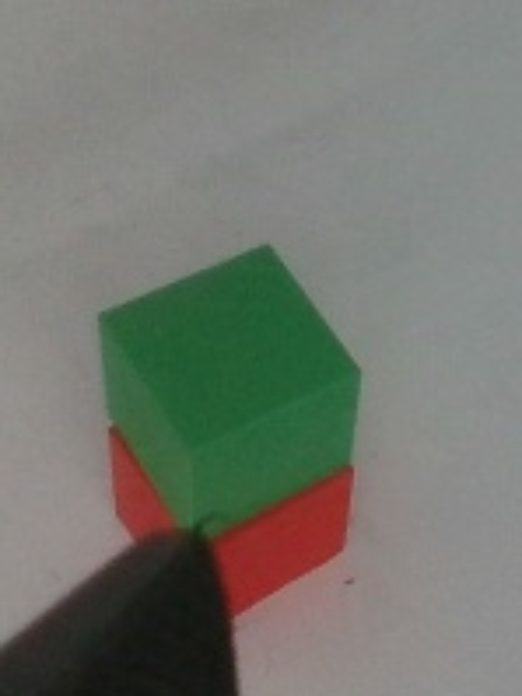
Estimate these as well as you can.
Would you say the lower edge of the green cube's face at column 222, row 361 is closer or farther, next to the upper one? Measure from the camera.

Closer.

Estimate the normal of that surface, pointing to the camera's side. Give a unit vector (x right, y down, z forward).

x=0.01, y=-0.58, z=-0.81

